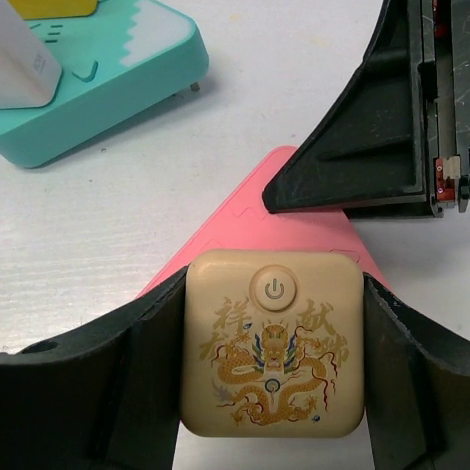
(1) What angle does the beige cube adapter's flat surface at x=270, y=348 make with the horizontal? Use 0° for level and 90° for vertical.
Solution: 15°.
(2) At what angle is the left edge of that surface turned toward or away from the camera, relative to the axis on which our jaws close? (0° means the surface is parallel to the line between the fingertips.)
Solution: 0°.
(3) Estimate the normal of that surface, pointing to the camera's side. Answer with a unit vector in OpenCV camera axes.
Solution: (-0.15, -0.18, -0.97)
